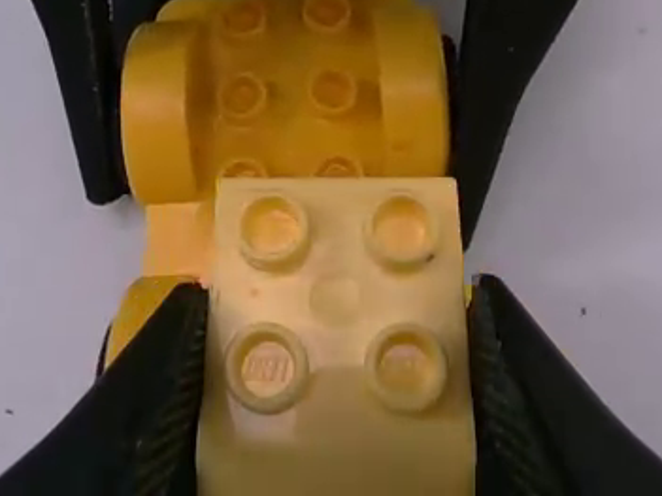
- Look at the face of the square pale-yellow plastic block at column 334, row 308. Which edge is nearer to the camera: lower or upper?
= The lower edge
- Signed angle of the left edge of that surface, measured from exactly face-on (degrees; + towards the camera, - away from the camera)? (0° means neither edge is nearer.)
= 0
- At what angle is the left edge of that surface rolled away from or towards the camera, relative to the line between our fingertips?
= 0 degrees
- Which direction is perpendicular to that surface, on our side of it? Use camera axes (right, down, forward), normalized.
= x=-0.01, y=-0.24, z=-0.97
